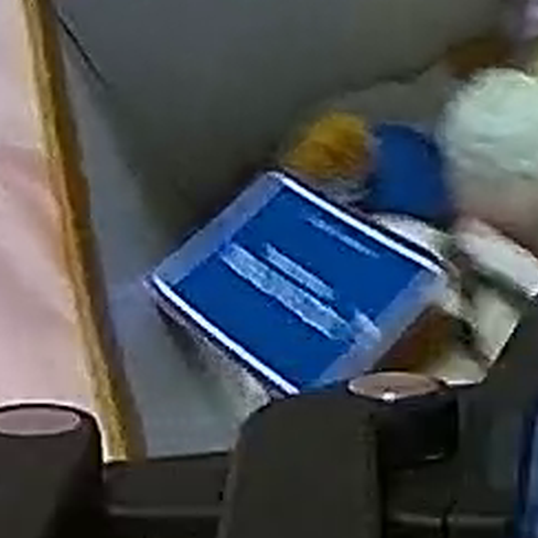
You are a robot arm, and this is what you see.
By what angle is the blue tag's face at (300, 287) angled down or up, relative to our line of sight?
39° up
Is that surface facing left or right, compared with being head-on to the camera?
Left
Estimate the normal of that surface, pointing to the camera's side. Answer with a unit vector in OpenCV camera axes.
[-0.39, -0.58, -0.71]
